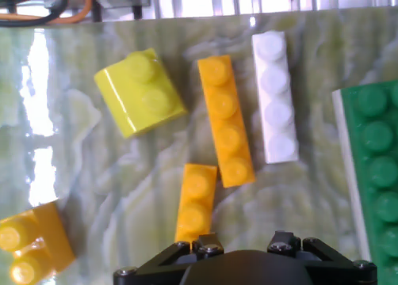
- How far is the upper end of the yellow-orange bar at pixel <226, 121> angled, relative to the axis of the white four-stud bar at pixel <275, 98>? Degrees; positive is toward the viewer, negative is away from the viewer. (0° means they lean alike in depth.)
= 2
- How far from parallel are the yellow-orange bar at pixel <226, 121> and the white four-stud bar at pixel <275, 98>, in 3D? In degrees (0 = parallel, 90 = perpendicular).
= 4 degrees
